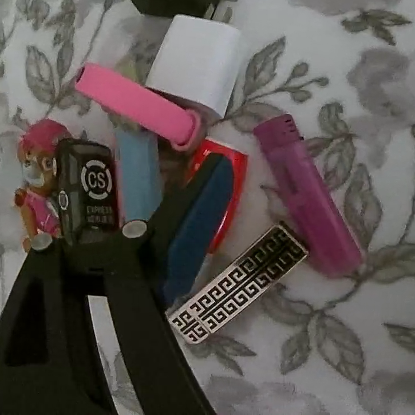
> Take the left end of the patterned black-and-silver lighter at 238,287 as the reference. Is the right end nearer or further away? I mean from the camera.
Nearer
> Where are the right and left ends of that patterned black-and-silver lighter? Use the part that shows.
295,235 and 180,336
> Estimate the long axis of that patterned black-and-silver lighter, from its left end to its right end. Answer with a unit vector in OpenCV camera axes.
(0.70, -0.67, -0.26)
